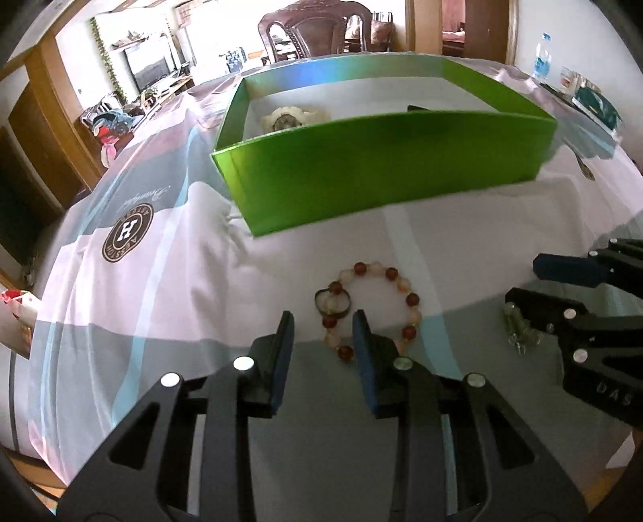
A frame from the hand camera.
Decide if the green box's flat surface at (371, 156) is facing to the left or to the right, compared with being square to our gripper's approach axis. To the right.
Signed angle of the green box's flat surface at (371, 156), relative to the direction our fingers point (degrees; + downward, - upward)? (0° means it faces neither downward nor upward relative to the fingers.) 38
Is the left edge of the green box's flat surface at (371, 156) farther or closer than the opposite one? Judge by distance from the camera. Closer.
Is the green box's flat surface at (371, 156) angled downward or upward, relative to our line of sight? Downward.
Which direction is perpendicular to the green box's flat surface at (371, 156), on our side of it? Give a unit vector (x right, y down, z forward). [0.18, 0.80, -0.57]
